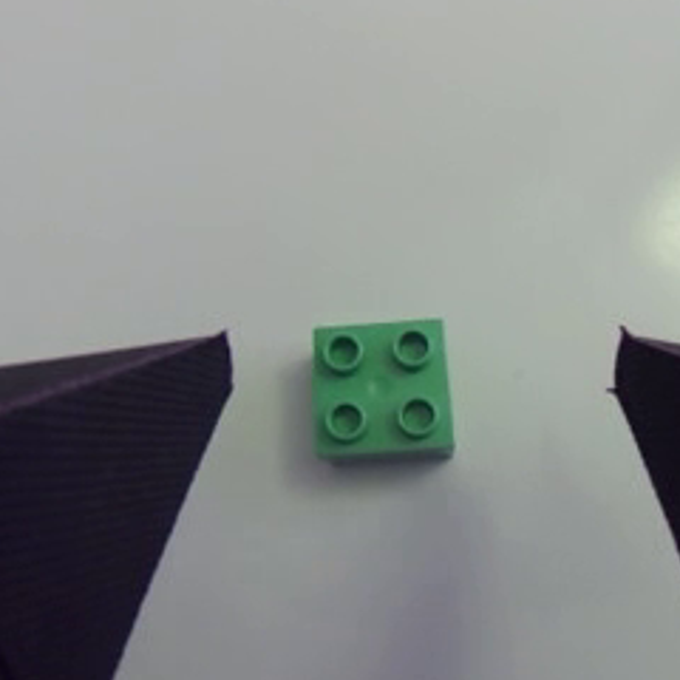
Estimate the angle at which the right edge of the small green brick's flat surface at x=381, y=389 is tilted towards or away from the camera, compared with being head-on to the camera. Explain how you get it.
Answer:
Normal (right, down, forward): x=-0.13, y=-0.20, z=-0.97
Result: 4° towards
